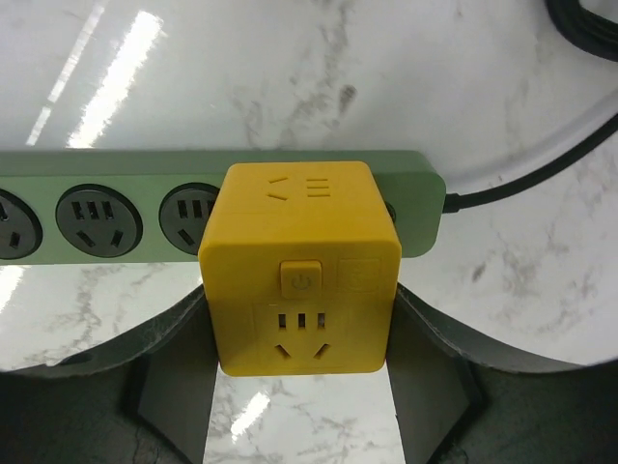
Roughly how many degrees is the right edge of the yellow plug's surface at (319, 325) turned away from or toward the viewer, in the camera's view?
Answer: 5 deg away from the viewer
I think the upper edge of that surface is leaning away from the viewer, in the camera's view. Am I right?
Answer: no
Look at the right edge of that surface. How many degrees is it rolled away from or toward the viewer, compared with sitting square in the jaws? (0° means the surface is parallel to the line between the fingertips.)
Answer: 2 deg away from the viewer
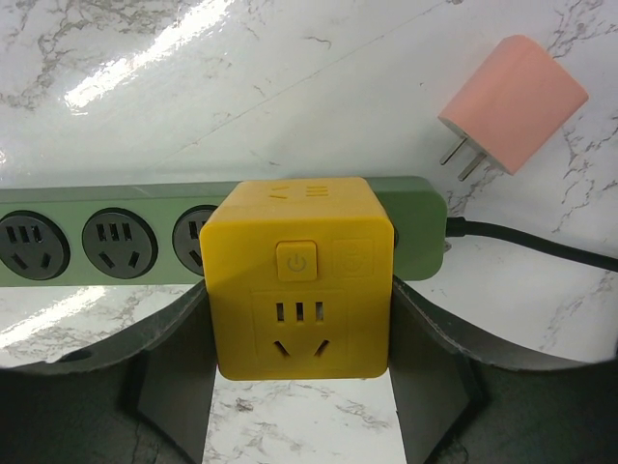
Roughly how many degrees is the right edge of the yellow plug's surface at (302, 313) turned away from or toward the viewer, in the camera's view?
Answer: 1 deg toward the viewer
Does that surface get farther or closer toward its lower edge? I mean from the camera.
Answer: farther
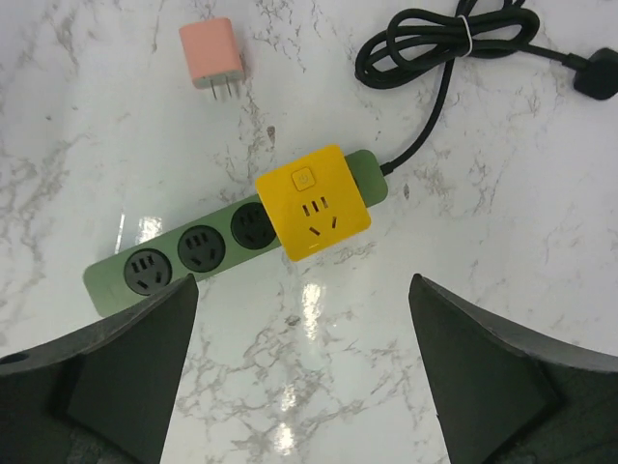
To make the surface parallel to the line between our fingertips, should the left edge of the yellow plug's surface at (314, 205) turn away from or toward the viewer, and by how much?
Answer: turn it 5 deg away from the viewer
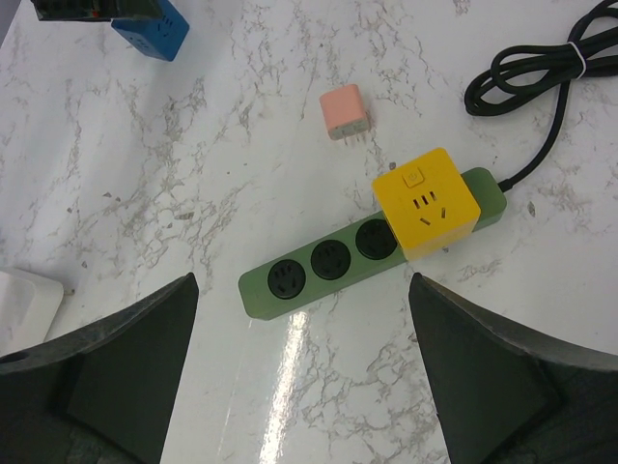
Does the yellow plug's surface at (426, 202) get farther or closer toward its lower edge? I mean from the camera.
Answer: closer
